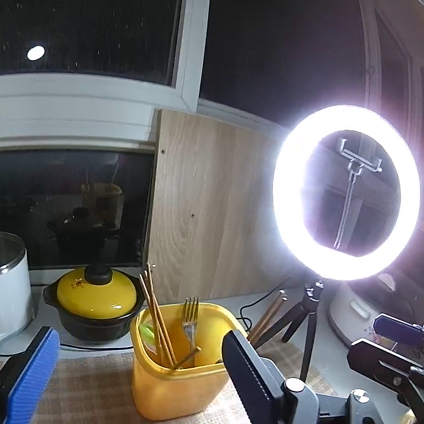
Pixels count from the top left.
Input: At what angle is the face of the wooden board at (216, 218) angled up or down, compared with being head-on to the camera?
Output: down by 16°
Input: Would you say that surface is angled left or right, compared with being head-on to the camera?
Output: right
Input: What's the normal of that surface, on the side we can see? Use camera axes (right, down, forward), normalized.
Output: [0.53, 0.21, -0.82]
